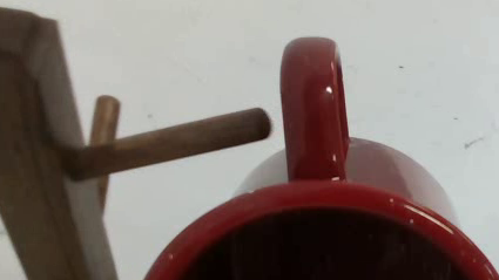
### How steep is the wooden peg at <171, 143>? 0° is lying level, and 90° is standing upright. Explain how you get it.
Ends: right <269, 121>; left <66, 168>
Axis, left to right (right, down, forward): [0.94, -0.24, -0.23]
Up: [0.08, -0.64, -0.76]
Result: 24 degrees.

